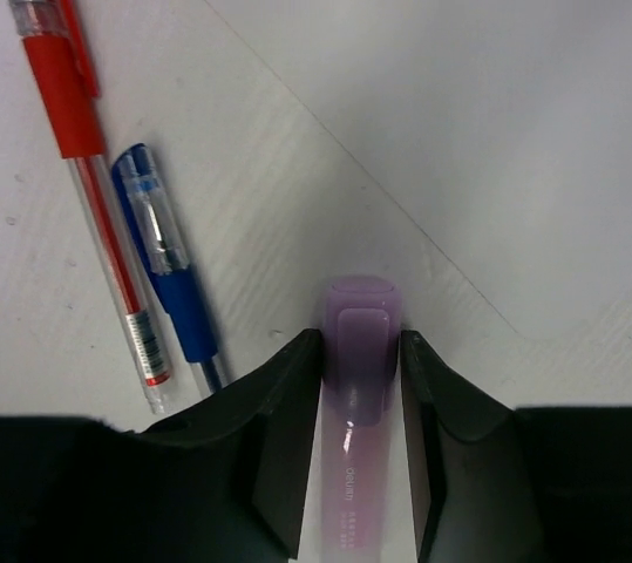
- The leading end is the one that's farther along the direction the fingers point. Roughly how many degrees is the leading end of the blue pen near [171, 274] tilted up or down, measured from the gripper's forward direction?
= Up by 57°.
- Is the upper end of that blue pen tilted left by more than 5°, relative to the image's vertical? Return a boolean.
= True
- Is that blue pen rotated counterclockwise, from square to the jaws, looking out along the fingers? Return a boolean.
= True
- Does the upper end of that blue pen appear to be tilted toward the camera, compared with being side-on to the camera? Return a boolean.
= True
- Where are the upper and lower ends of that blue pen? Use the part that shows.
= [123, 146] and [215, 391]
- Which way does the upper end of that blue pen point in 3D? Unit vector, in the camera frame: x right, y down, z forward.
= [-0.26, -0.93, -0.26]
